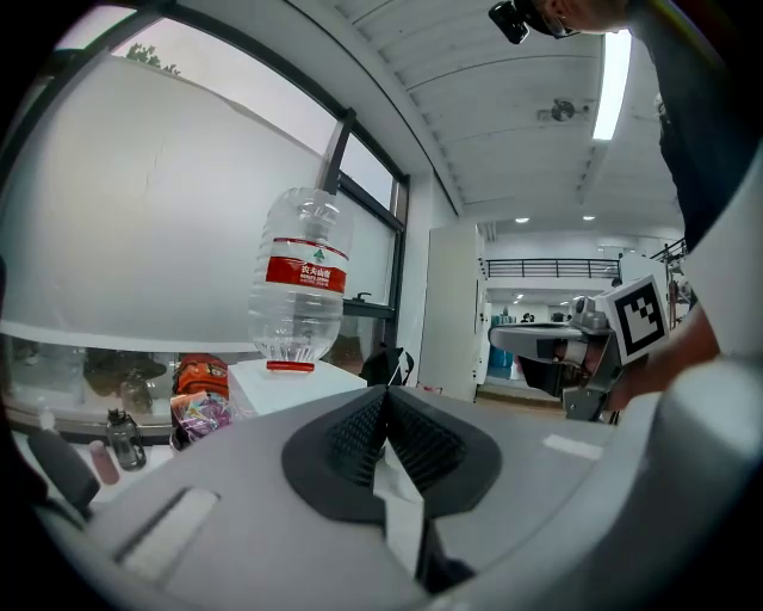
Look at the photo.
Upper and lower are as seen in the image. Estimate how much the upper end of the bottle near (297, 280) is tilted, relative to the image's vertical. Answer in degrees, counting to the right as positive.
5
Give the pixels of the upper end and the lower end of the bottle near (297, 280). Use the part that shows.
(310, 188) and (295, 371)
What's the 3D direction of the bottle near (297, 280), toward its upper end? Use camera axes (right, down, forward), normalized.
x=0.06, y=-1.00, z=-0.01
